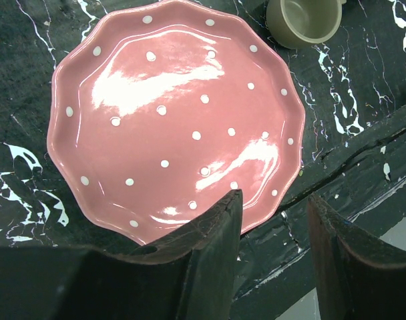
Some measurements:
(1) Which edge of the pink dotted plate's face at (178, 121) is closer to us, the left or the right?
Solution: The left edge.
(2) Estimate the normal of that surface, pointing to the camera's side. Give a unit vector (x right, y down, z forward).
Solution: [0.22, 0.07, -0.97]
